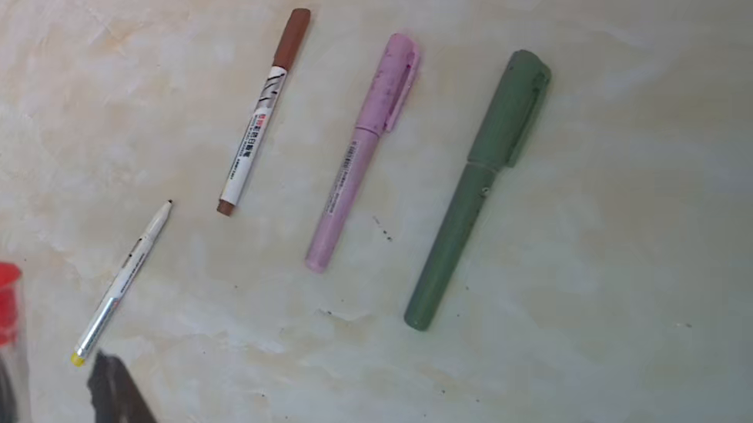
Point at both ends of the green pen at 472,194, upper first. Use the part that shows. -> 538,54 and 410,326
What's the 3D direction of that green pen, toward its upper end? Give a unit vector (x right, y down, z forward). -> (0.42, -0.90, 0.14)
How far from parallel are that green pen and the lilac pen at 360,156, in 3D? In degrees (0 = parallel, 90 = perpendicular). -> 2°
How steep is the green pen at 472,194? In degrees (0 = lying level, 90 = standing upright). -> 1°
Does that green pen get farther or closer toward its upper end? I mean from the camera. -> farther
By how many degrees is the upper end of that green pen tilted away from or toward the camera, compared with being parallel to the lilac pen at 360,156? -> 0°
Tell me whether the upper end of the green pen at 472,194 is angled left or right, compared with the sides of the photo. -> right
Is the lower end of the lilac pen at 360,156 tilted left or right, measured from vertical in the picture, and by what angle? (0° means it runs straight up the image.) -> left by 23°
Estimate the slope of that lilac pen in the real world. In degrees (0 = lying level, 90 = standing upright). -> 1°
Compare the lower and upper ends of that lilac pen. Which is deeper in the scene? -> the upper end
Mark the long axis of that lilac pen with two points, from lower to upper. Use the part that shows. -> 311,270 and 410,36
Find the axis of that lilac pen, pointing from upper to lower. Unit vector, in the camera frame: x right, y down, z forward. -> (-0.38, 0.91, -0.15)
